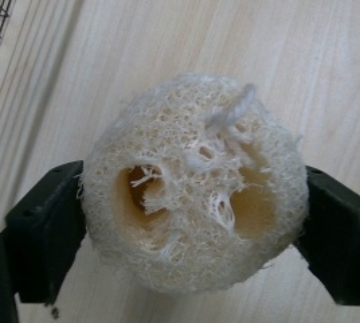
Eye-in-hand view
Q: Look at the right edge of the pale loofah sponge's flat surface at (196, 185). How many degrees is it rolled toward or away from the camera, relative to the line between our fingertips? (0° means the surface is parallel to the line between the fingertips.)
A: 1 deg toward the camera
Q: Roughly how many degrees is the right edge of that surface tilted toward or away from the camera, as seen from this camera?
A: 7 deg away from the camera
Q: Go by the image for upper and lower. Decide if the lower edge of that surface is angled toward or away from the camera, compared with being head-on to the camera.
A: away from the camera
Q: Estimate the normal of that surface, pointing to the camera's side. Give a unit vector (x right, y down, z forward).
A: [0.06, 0.15, -0.99]
